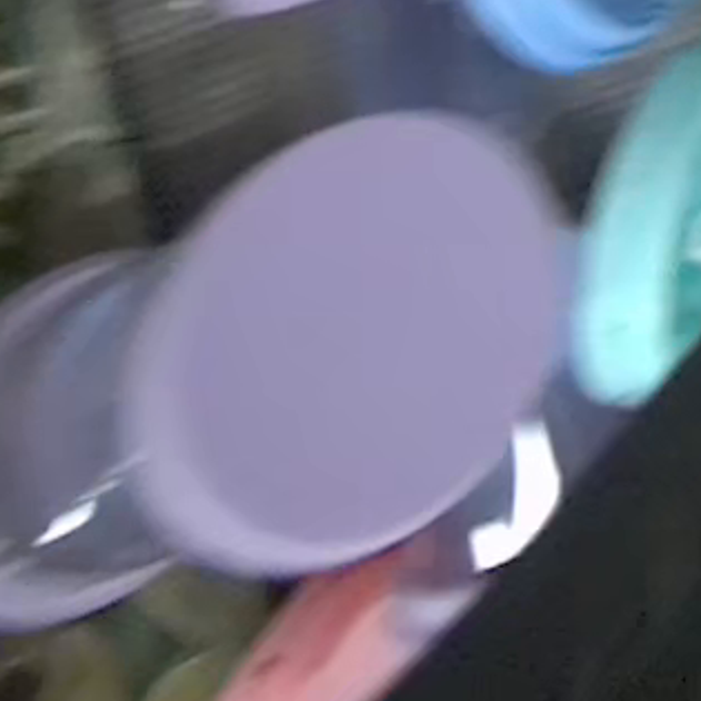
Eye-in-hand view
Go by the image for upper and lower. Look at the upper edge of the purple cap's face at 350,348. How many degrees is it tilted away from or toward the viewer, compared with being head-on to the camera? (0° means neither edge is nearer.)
away by 3°
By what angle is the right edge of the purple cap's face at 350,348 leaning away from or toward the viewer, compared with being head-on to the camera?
away by 12°
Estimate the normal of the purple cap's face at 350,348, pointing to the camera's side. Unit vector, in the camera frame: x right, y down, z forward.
(0.21, -0.05, -0.98)
